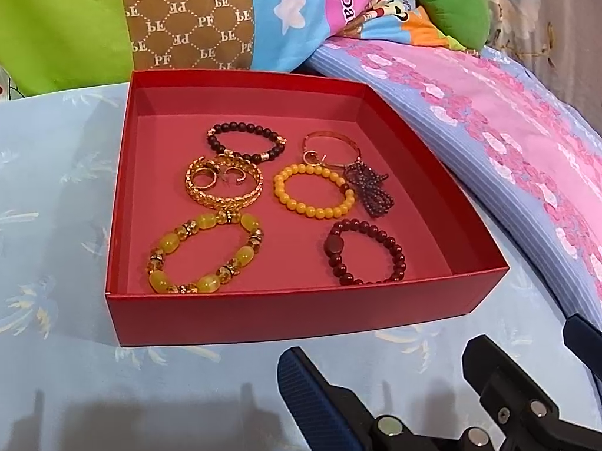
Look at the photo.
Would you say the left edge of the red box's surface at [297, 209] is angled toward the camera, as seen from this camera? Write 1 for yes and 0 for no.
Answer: 1
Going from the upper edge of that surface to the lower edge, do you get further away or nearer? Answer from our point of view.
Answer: nearer
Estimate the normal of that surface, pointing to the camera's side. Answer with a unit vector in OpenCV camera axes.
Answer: (0.26, -0.69, -0.67)
